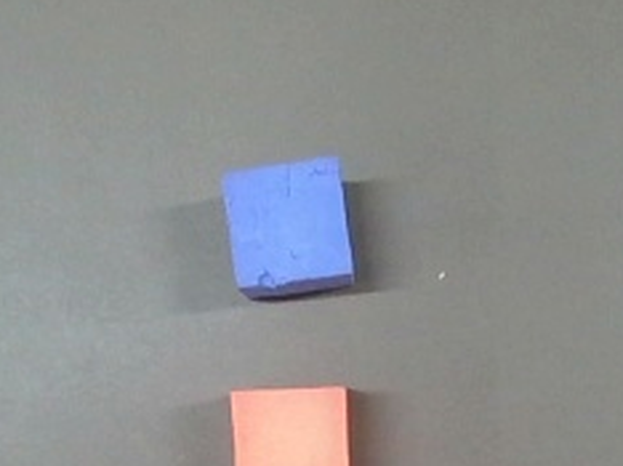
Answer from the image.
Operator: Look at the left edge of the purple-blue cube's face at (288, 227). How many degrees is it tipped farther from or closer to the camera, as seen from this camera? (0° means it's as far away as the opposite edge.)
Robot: farther from the camera by 4 degrees
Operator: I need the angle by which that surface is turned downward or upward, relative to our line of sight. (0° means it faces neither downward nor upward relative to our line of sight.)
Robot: upward by 9 degrees
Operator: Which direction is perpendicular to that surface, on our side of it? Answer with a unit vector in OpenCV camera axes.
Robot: (-0.04, -0.15, -0.99)
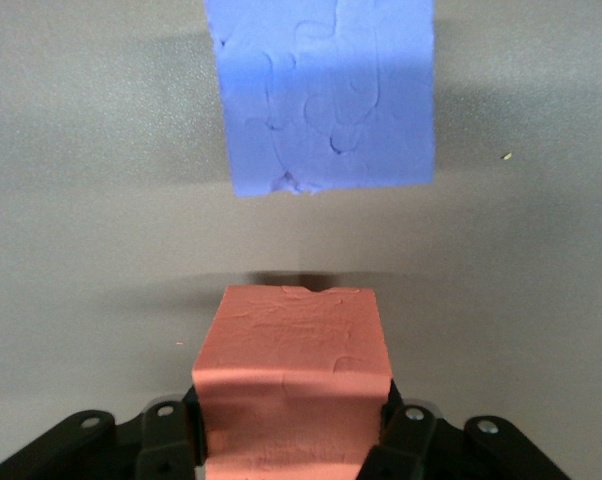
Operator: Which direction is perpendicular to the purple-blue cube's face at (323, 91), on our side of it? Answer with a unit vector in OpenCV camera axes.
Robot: (-0.02, 0.30, -0.95)
